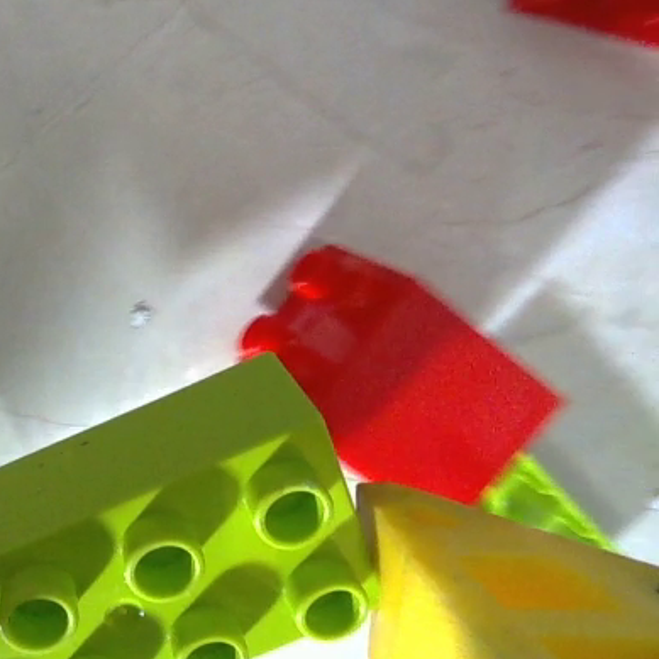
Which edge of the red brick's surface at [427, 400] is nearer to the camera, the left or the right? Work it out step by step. Normal (right, down, forward): [0.38, 0.28, -0.88]
Result: The left edge.
